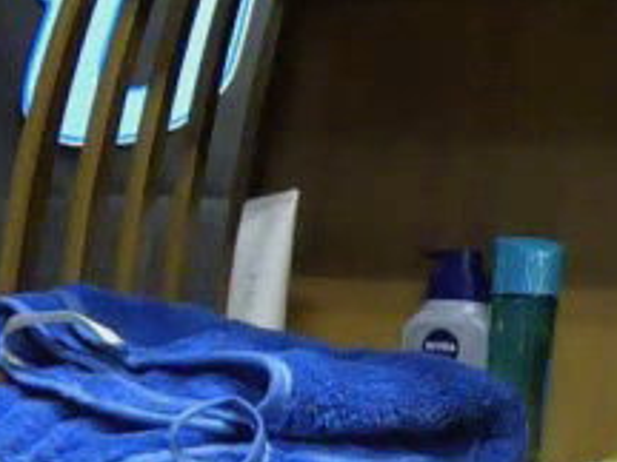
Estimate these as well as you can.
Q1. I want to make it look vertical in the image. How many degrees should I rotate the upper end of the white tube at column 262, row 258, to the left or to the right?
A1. Turn it left by 8 degrees.

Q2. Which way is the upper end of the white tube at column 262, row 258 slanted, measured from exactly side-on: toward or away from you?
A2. Away.

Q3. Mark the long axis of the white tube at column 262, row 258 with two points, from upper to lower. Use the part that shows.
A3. column 272, row 188 and column 253, row 328

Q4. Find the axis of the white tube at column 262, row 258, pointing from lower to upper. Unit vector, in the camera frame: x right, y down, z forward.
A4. x=0.10, y=-0.97, z=0.20

